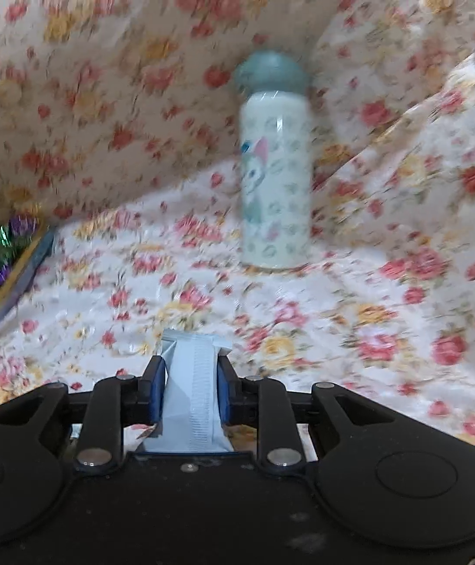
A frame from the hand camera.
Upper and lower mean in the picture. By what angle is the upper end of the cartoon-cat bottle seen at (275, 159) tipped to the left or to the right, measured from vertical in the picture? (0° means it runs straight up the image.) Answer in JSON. {"direction": "left", "degrees": 2}
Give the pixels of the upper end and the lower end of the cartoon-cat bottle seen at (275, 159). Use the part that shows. (268, 51) and (275, 269)
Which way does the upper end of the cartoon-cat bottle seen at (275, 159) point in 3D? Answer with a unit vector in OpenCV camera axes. [0.00, -0.96, -0.29]
